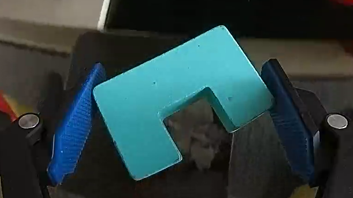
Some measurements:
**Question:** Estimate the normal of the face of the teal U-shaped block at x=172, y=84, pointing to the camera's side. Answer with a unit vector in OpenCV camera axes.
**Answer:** [-0.05, -0.20, -0.98]

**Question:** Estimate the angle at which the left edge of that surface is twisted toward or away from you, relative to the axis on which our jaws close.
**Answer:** 2° away

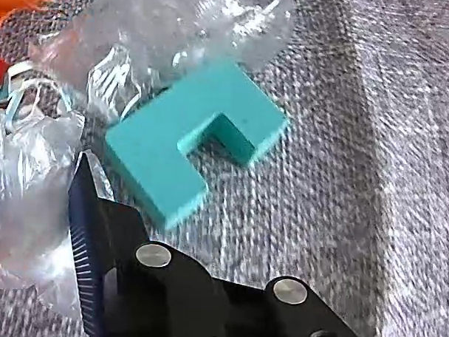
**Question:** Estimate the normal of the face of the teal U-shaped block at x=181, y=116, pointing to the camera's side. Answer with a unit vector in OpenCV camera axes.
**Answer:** [0.17, -0.34, -0.92]

